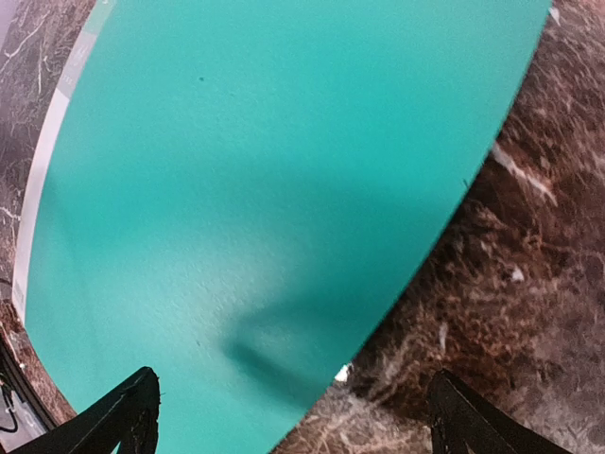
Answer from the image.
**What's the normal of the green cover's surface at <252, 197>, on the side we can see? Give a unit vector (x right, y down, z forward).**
(-0.33, 0.04, -0.94)

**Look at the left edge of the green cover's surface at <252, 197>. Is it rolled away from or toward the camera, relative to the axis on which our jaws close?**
Away from the camera.

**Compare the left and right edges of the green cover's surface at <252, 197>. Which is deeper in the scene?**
The left edge.

